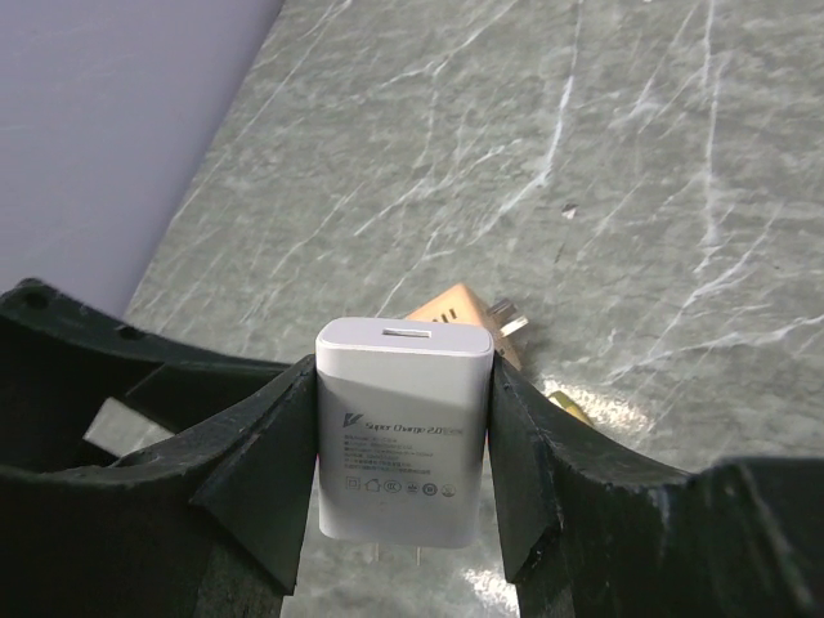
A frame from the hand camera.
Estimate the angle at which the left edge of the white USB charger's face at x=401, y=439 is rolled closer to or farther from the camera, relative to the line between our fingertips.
Farther by 1 degree.
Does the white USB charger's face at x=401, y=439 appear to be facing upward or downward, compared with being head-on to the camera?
Down.
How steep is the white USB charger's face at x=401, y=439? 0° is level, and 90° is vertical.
45 degrees.
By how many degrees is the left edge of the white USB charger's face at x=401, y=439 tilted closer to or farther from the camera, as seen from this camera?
Farther by 5 degrees.
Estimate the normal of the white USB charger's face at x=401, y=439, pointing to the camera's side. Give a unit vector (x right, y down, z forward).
x=-0.05, y=0.25, z=-0.97
